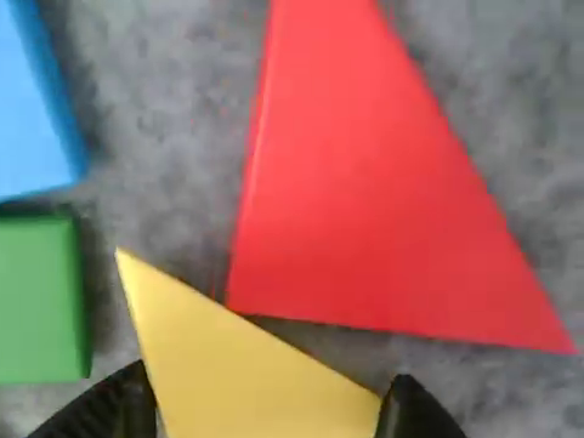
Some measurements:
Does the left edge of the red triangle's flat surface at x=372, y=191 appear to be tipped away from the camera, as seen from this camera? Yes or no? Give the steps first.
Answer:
Normal (right, down, forward): [0.13, 0.31, -0.94]
Result: no
